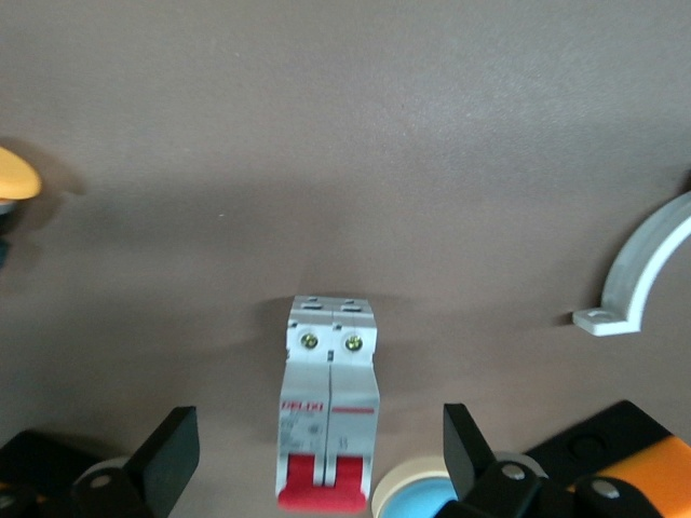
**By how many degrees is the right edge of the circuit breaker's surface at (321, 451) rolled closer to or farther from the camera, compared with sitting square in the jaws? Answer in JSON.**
{"direction": "farther", "degrees": 3}

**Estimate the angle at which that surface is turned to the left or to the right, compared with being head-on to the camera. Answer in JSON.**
{"direction": "right", "degrees": 1}

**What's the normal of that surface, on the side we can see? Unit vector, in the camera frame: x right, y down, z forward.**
(0.06, 0.03, -1.00)

